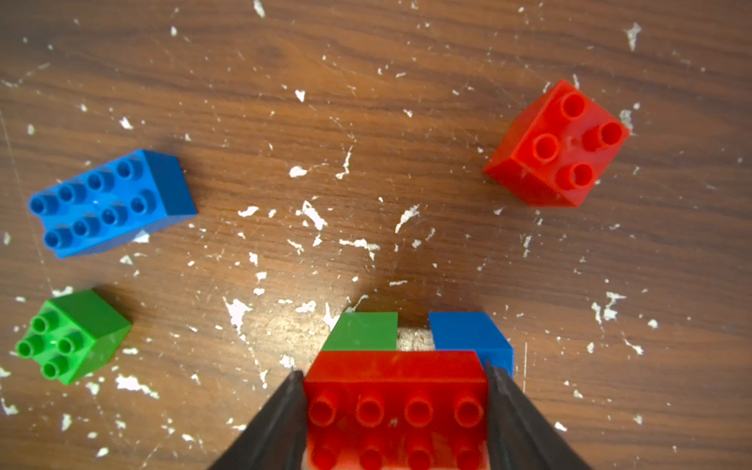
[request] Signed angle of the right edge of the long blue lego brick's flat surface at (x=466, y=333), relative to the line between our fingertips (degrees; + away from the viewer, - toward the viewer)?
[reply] -4
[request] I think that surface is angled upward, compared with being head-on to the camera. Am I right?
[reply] Yep.
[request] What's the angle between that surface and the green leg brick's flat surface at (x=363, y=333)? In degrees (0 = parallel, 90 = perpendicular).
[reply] 4 degrees.
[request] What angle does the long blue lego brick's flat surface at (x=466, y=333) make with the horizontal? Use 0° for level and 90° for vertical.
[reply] 89 degrees.
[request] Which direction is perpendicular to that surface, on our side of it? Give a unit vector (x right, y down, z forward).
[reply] [-0.06, -0.99, -0.11]
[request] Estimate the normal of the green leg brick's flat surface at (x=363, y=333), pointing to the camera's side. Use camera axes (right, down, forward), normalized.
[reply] [0.00, -0.99, -0.13]
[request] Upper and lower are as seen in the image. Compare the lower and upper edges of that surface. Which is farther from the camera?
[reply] The upper edge.
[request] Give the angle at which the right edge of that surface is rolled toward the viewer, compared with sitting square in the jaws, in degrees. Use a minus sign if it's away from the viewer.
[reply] 0
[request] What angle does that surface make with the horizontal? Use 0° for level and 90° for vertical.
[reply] 88 degrees.
